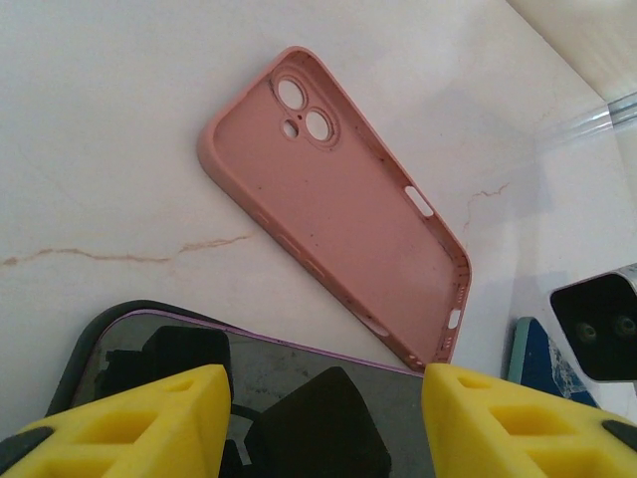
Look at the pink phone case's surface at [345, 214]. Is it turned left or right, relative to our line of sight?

Right.

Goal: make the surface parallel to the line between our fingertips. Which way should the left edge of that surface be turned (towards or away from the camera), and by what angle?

Turn it 40° away from the camera.

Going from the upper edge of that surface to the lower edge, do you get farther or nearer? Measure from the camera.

Nearer.

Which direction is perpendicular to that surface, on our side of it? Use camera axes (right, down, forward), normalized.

(0.63, -0.21, -0.75)

